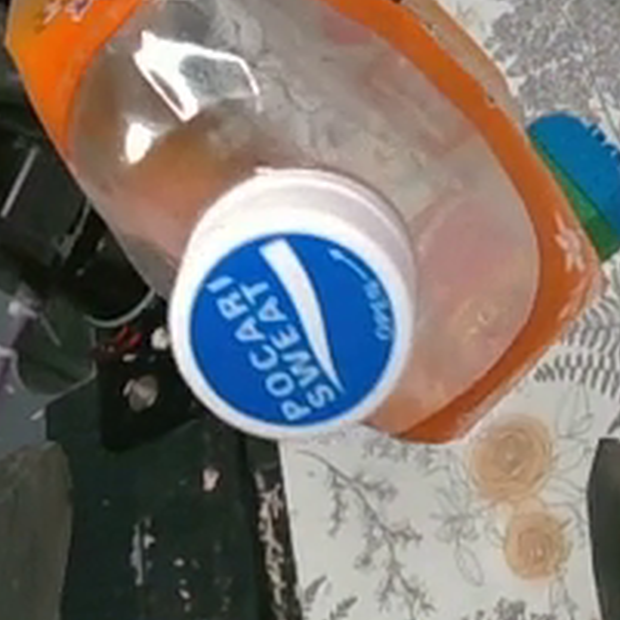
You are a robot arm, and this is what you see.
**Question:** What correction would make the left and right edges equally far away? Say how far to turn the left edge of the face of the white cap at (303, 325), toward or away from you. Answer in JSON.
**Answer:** {"turn": "away", "degrees": 1}

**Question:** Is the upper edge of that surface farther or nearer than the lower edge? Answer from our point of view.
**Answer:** Nearer

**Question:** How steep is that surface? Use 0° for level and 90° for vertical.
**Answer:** 59 deg

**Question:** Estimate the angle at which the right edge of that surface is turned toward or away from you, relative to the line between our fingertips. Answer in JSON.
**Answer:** {"direction": "away", "degrees": 3}

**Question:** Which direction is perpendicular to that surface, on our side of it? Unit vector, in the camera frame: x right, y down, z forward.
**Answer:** [0.03, 0.33, -0.94]

